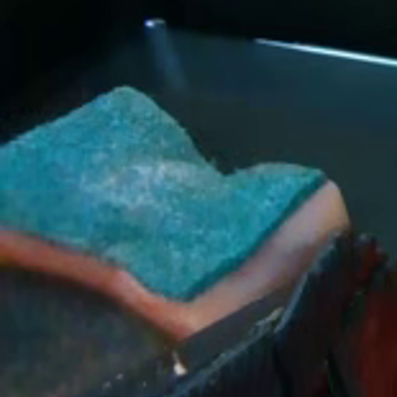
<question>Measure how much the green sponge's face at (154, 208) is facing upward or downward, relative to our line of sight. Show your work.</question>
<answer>Normal (right, down, forward): x=-0.32, y=-0.61, z=-0.72
Result: 40 degrees up</answer>
